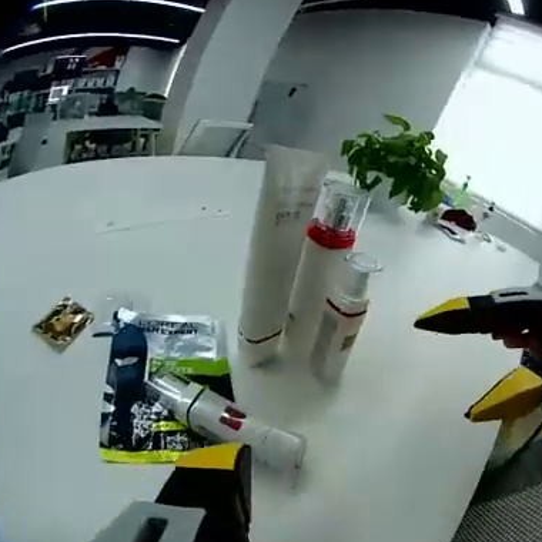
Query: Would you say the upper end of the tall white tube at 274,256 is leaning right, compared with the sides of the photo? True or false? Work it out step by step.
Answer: Ends: upper 302,150; lower 258,365
Result: True.
